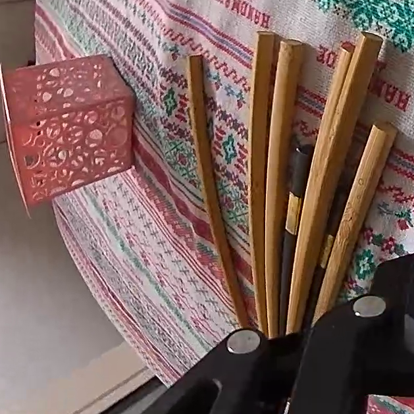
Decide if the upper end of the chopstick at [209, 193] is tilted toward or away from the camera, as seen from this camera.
toward

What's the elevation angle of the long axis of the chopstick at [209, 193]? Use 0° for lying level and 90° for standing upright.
0 degrees

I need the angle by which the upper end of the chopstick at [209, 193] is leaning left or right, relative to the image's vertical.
left by 11 degrees

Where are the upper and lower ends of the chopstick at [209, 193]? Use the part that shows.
[192, 55] and [246, 327]

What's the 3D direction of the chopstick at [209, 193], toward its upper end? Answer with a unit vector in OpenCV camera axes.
[-0.19, -0.90, -0.39]

